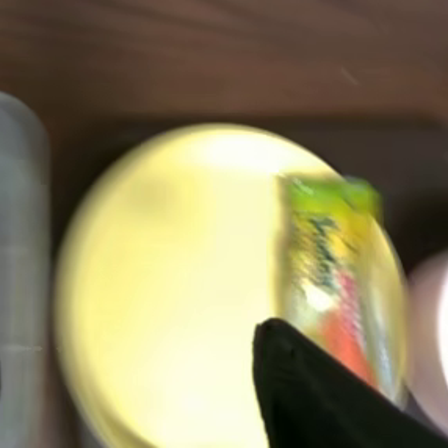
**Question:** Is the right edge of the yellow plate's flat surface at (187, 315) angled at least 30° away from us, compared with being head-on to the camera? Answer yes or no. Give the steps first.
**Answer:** Normal (right, down, forward): (0.42, -0.16, -0.89)
Result: No.

